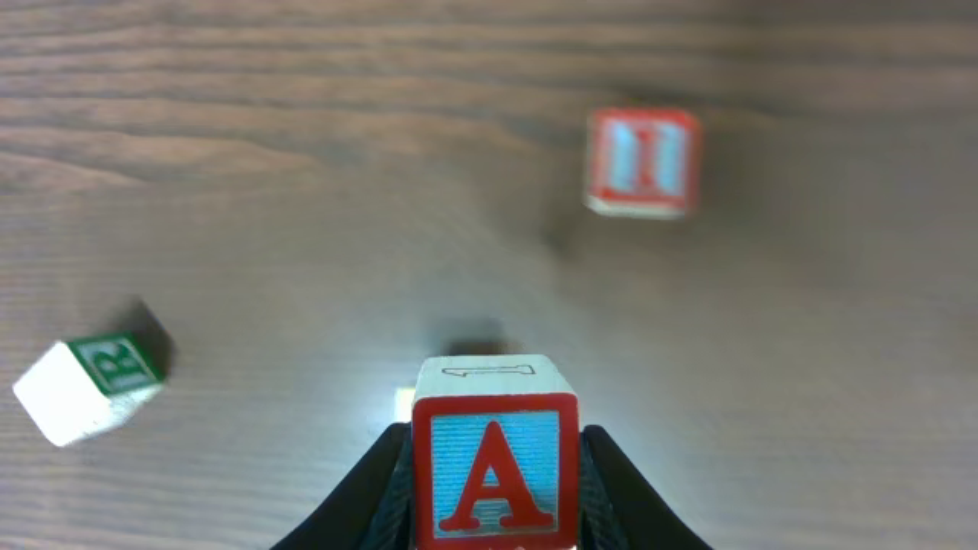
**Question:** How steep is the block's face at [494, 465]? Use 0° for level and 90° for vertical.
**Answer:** 16 degrees

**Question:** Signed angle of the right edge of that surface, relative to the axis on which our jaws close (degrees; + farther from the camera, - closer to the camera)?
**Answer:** 6

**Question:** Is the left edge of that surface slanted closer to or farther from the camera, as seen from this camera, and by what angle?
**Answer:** Closer by 6 degrees

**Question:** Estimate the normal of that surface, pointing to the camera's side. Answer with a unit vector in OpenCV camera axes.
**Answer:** (0.09, -0.07, -0.99)

